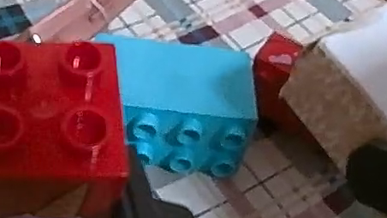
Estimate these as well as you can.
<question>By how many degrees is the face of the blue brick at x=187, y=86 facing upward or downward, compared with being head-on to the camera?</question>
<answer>45° upward.</answer>
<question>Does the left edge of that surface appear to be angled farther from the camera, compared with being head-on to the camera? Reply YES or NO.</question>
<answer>NO</answer>
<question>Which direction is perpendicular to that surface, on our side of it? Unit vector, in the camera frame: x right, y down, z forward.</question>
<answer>(0.19, -0.67, -0.72)</answer>
